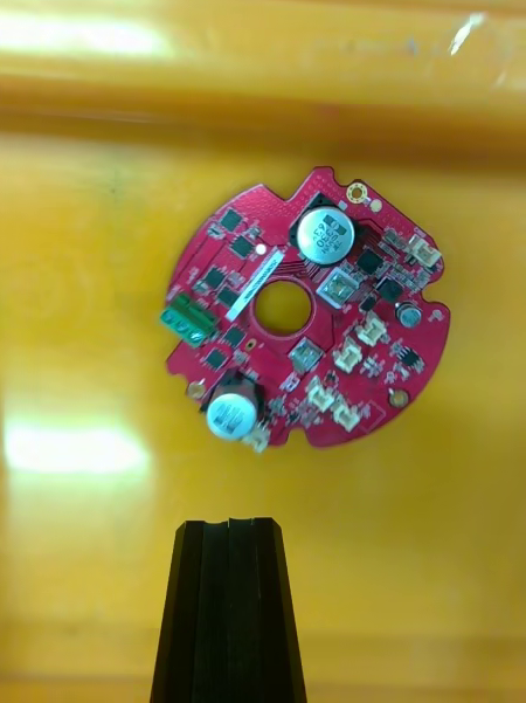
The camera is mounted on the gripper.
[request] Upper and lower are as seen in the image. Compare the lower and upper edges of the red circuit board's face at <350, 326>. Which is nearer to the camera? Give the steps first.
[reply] Normal (right, down, forward): [0.03, 0.40, -0.92]
Result: Upper
